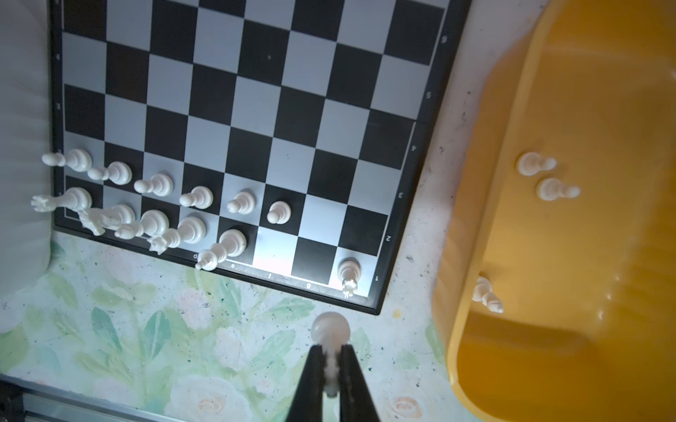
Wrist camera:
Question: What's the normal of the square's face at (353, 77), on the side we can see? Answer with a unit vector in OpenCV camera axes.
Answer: x=-0.03, y=0.16, z=-0.99

